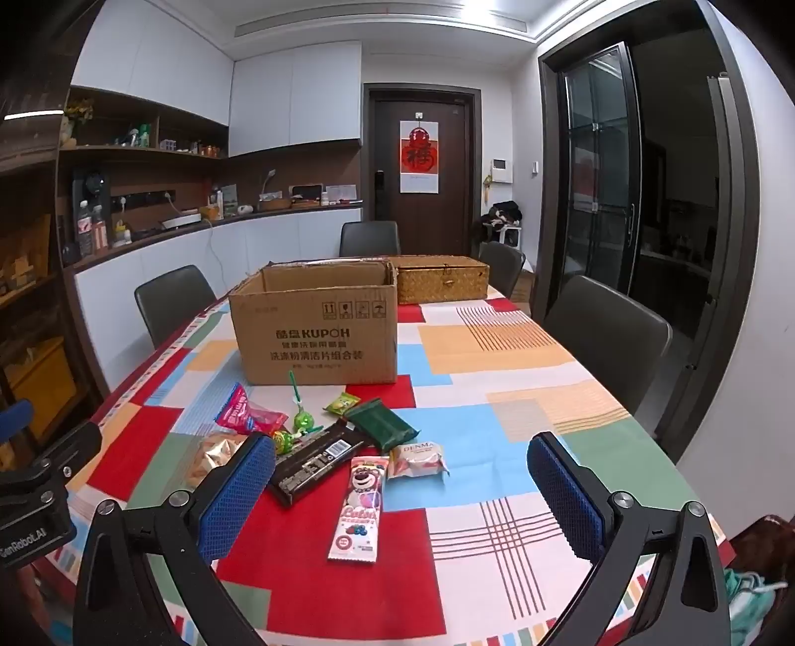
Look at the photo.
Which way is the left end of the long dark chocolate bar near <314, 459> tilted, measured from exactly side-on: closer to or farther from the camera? closer
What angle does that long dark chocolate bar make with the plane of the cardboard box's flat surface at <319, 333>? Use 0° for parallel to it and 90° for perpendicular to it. 54 degrees
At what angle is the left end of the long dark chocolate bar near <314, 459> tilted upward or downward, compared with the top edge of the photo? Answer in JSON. {"direction": "down", "degrees": 40}
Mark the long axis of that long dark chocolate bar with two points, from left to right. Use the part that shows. <272, 493> and <356, 423>
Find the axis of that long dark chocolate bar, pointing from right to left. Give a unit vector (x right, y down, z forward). x=-0.55, y=0.33, z=-0.77
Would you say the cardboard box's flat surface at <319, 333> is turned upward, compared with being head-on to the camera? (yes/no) no
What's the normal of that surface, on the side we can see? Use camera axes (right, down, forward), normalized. x=0.05, y=0.43, z=-0.90
